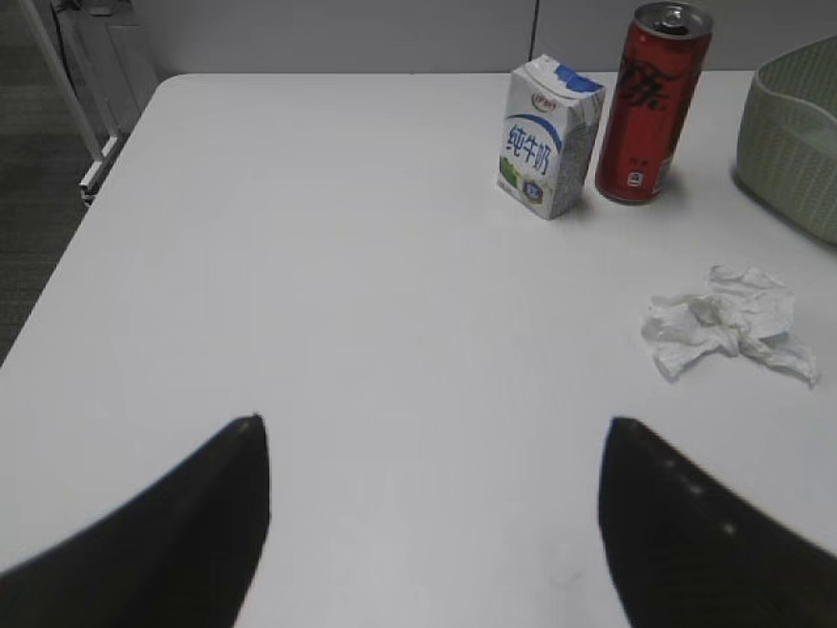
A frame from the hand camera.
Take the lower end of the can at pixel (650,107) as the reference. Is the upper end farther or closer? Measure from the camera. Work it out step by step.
Ends: upper (675,1); lower (627,202)
Axis, lower to upper (right, down, forward): x=-0.04, y=-0.68, z=-0.74
Result: closer
